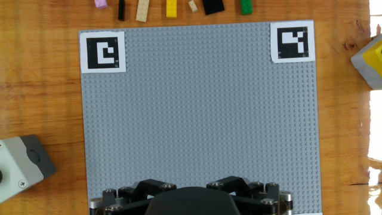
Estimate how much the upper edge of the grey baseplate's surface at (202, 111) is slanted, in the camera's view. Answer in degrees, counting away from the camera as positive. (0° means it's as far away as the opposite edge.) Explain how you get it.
Normal (right, down, forward): x=0.01, y=-0.01, z=-1.00
Result: -1

